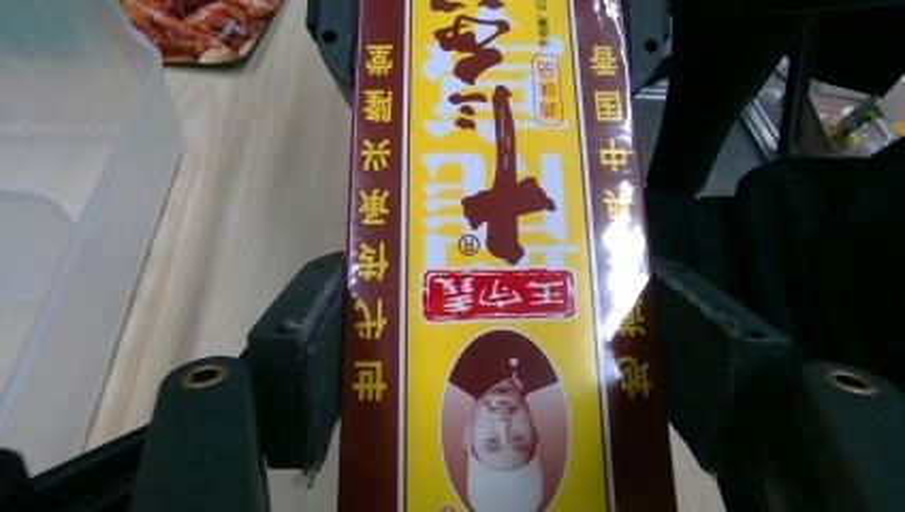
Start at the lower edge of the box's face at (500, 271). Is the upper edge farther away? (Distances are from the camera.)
yes

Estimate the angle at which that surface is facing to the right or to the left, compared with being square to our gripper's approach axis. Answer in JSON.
{"direction": "right", "degrees": 1}

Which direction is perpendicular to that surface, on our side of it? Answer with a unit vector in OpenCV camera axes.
(0.02, -0.25, -0.97)

